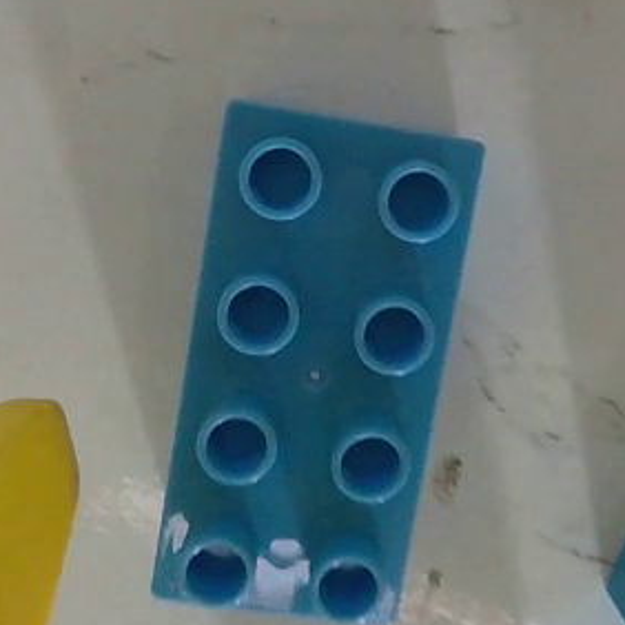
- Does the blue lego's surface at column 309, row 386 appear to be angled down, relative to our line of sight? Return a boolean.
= True
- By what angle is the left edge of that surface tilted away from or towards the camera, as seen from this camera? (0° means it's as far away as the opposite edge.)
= Towards by 1°.
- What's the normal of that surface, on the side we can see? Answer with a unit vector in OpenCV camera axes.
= x=0.01, y=0.26, z=-0.97
